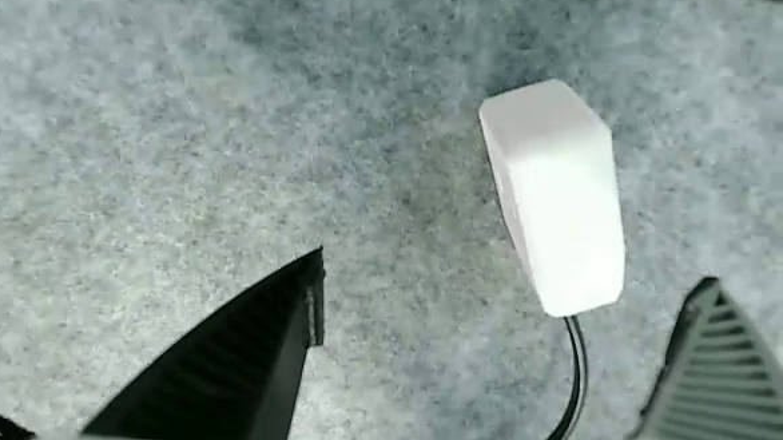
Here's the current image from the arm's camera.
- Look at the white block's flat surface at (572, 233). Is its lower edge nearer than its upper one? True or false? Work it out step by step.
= Normal (right, down, forward): x=0.01, y=0.55, z=-0.83
Result: False
